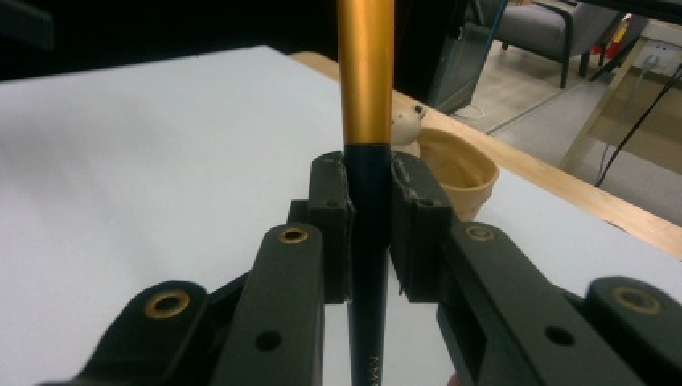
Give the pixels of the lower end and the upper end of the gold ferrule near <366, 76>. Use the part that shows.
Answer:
<367, 144> and <366, 0>
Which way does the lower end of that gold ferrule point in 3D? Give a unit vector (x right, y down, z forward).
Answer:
x=0.03, y=0.95, z=0.31
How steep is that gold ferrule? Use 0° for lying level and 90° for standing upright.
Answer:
67°
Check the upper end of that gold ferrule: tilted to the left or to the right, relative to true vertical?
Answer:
left
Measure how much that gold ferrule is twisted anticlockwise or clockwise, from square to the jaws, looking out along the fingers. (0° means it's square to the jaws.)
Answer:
anticlockwise by 2°
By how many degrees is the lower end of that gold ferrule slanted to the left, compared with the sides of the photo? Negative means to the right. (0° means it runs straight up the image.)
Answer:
0
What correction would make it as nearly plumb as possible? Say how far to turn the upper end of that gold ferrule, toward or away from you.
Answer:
turn it toward me by 21°
